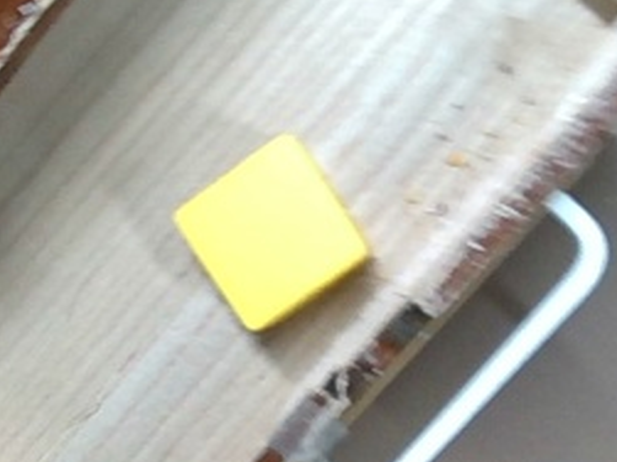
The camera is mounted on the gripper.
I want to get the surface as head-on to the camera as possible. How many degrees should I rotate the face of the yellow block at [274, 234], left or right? turn it right by 11°
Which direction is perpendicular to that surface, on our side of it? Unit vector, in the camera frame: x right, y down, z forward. [-0.15, -0.04, -0.99]
